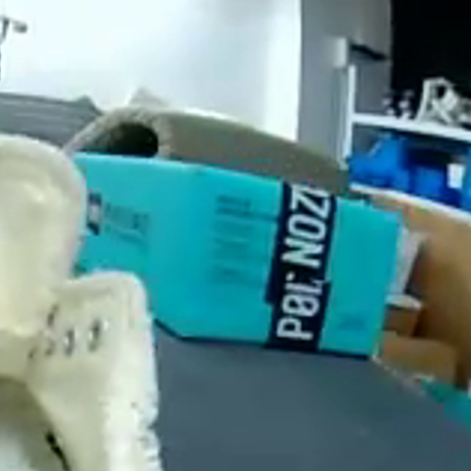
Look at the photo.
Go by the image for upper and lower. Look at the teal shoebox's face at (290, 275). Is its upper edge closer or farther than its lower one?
closer
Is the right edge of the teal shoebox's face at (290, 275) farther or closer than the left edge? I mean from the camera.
farther
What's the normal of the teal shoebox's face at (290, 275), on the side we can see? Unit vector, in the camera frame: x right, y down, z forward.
x=0.49, y=0.17, z=-0.85
